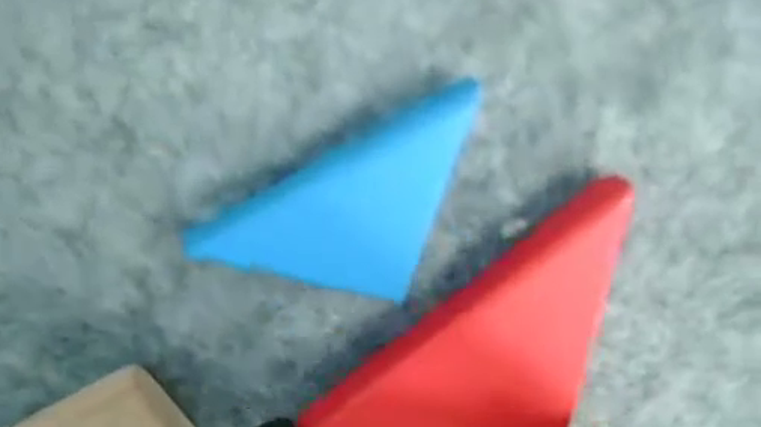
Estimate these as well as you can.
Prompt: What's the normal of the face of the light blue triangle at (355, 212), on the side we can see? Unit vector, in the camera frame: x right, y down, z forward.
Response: x=0.11, y=0.33, z=-0.94

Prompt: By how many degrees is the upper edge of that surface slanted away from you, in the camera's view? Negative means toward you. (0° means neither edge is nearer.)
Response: -20

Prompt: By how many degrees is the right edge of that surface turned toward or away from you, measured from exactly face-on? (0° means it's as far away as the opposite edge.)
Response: away by 5°

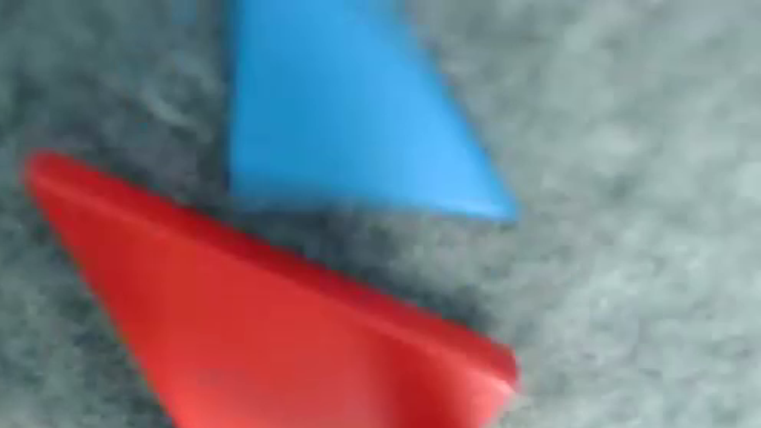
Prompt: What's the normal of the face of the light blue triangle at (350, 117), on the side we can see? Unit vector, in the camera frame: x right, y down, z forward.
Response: x=0.04, y=0.37, z=-0.93

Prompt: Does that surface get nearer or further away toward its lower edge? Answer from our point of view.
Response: further away

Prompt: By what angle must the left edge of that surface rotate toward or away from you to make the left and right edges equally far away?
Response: 0°

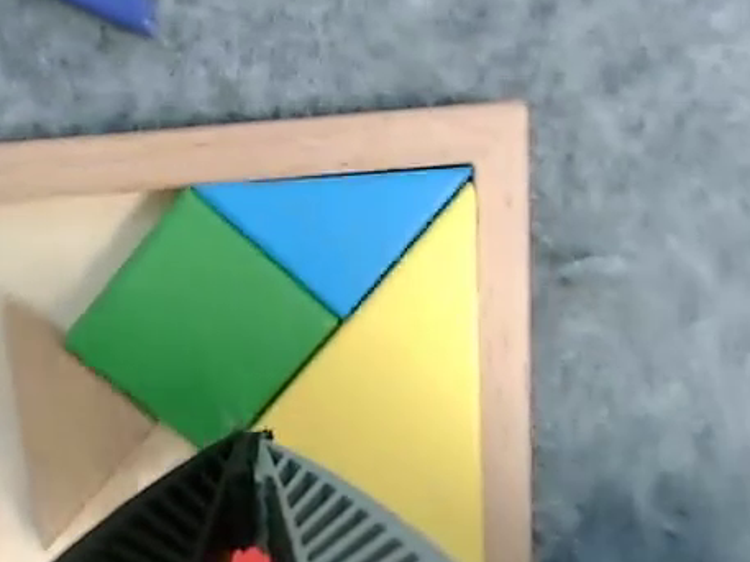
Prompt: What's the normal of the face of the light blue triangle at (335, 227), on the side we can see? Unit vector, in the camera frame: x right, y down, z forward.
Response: x=0.12, y=0.11, z=-0.99

